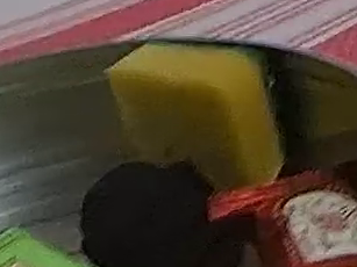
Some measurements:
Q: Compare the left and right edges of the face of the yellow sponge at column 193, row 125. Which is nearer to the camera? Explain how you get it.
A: Normal (right, down, forward): [-0.52, 0.52, -0.68]
Result: Right.
